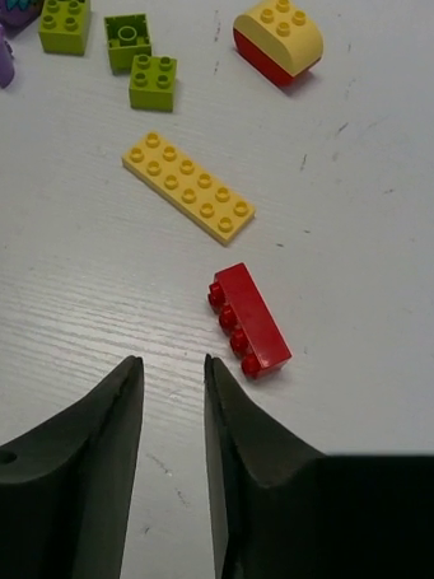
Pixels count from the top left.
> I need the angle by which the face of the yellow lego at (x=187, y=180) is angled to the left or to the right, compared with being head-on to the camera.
0°
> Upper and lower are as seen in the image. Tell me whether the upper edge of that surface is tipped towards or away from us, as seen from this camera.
away
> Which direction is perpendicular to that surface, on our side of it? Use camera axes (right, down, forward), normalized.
x=0.05, y=-0.33, z=-0.94
